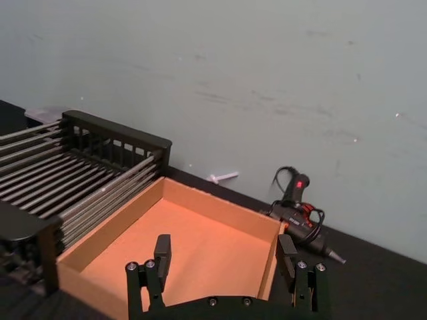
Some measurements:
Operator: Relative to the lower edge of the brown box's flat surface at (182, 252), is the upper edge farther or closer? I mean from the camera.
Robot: farther
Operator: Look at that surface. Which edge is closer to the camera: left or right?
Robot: left
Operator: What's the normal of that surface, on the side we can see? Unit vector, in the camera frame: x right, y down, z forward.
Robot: (0.18, -0.88, -0.43)
